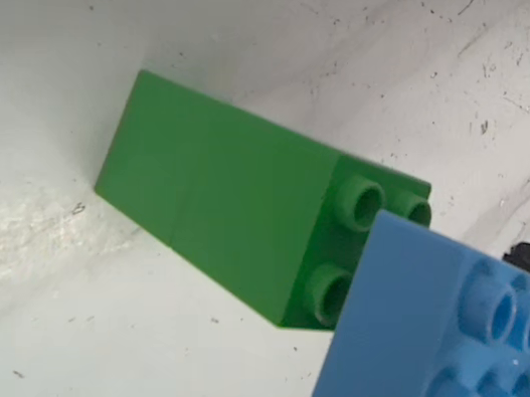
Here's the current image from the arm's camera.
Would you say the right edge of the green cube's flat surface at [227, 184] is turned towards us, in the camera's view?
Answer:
Yes.
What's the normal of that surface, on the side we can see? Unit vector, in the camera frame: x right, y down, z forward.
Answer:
x=-0.70, y=-0.17, z=-0.69
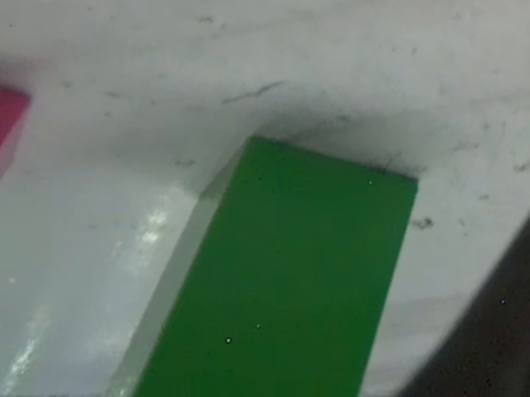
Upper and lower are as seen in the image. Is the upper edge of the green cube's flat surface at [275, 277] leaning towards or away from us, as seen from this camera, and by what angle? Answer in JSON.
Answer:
{"direction": "away", "degrees": 13}
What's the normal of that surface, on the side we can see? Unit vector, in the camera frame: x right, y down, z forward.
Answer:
x=0.23, y=-0.26, z=-0.94
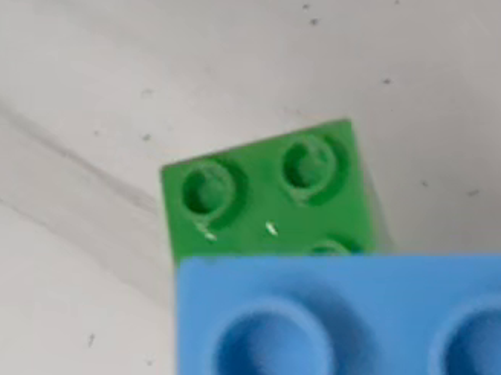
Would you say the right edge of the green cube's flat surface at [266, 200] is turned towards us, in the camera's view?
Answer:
Yes.
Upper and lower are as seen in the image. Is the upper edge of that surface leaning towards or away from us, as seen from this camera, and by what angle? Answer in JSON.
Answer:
{"direction": "away", "degrees": 25}
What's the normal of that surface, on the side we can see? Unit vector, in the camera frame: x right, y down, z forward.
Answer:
x=-0.24, y=-0.42, z=-0.87
